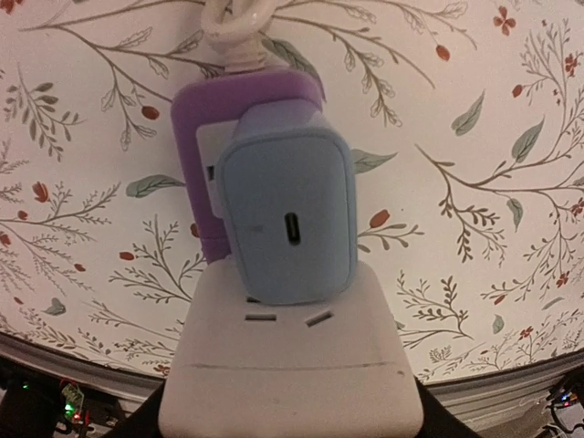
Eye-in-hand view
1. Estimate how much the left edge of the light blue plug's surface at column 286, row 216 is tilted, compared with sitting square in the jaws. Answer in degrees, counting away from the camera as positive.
1
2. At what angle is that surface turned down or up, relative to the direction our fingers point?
down by 3°
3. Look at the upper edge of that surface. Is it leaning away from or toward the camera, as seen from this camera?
toward the camera
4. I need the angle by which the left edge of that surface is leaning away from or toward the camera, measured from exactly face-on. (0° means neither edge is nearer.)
away from the camera by 2°
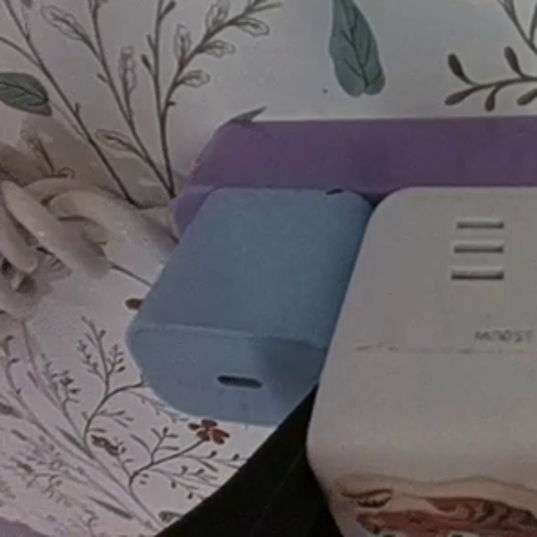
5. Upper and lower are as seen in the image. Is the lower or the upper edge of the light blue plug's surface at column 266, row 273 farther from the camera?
the upper edge
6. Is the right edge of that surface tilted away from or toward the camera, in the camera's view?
toward the camera
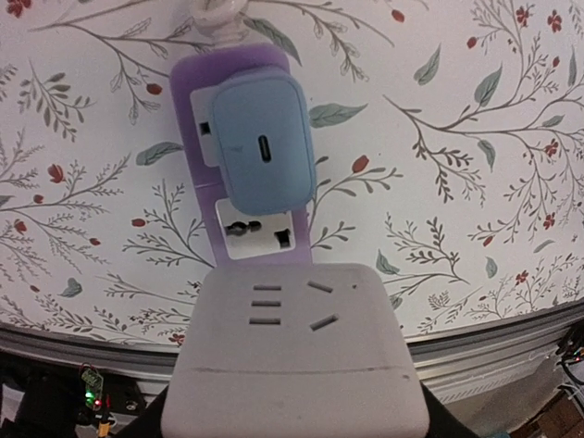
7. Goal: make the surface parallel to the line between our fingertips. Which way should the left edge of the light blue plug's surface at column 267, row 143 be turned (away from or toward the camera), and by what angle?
turn it away from the camera by 10°
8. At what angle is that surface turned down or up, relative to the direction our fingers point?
down by 4°
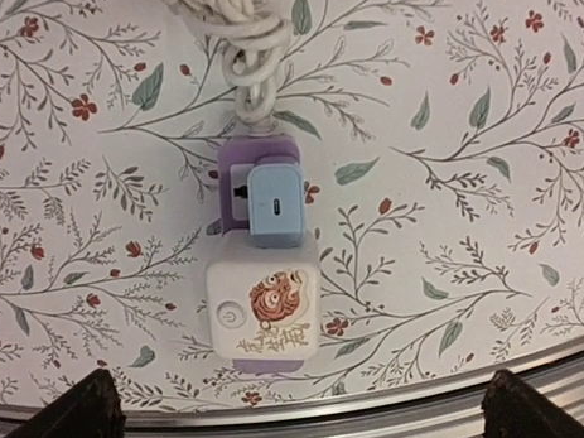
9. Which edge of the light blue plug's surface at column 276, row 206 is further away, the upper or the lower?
the lower edge
